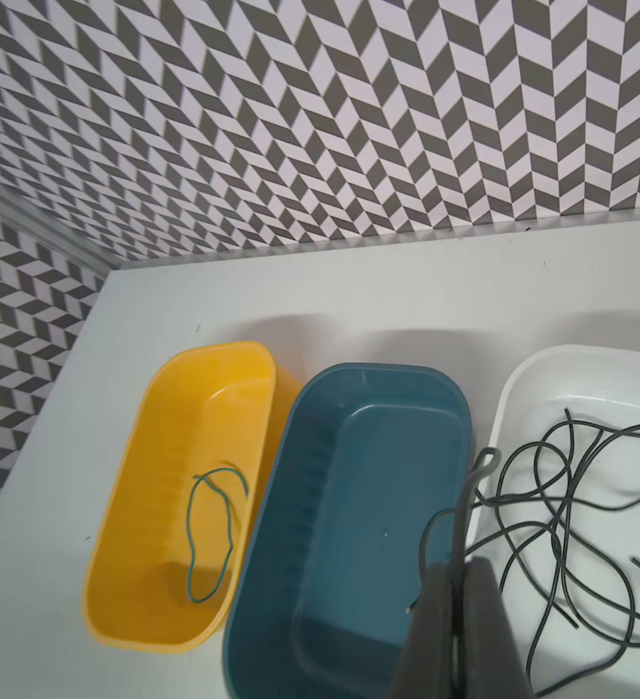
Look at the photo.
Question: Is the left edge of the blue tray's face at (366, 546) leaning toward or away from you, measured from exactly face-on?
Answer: away

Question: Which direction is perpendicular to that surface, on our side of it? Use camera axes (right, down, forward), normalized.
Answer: x=-0.55, y=-0.42, z=-0.72

